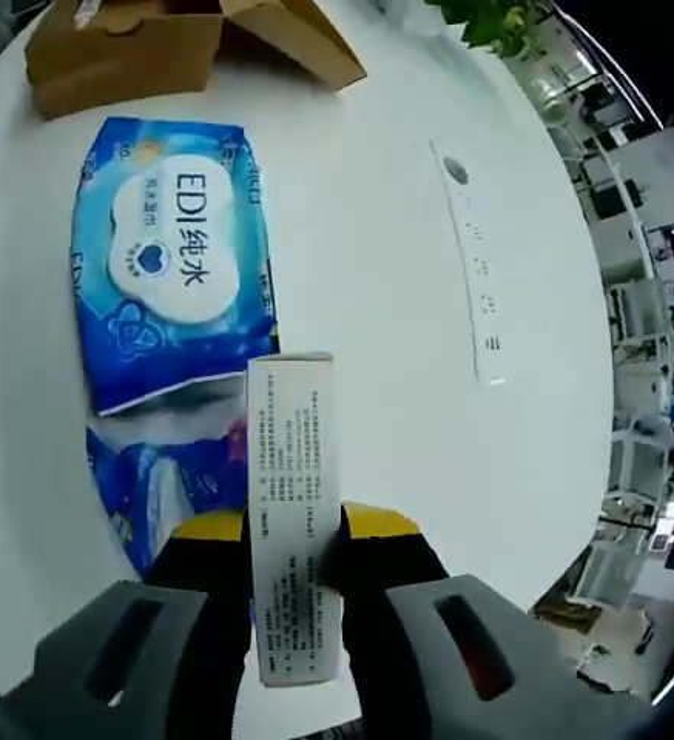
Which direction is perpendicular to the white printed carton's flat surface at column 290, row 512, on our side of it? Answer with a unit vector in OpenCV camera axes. x=0.24, y=-0.32, z=-0.92
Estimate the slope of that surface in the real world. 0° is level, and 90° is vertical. 20 degrees
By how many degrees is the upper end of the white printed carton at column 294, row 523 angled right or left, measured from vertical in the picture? left by 1 degree
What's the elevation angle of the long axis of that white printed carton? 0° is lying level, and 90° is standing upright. 14 degrees
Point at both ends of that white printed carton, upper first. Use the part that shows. column 290, row 354 and column 299, row 686
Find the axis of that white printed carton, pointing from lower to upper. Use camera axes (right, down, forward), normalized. x=-0.06, y=-0.95, z=0.30
